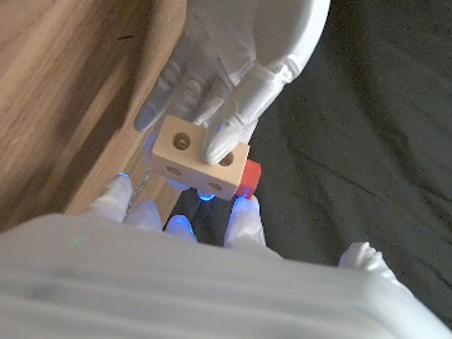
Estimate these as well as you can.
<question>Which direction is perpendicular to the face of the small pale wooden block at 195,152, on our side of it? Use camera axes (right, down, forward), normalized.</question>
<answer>[0.16, -0.36, -0.92]</answer>
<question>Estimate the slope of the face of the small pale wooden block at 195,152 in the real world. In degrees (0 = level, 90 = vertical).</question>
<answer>86 degrees.</answer>
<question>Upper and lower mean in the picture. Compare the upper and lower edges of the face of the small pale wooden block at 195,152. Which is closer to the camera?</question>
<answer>Lower.</answer>
